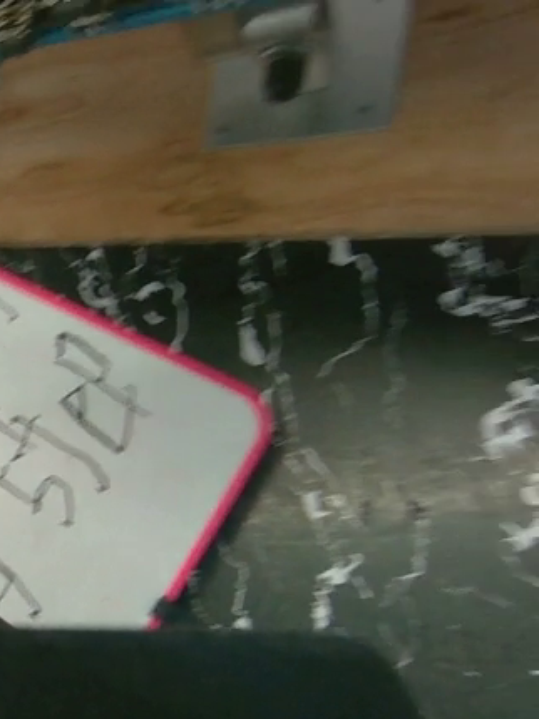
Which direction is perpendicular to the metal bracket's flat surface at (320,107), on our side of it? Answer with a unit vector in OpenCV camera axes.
(-0.16, -0.23, -0.96)

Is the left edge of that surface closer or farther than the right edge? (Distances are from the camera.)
Farther

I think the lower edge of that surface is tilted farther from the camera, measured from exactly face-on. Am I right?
No

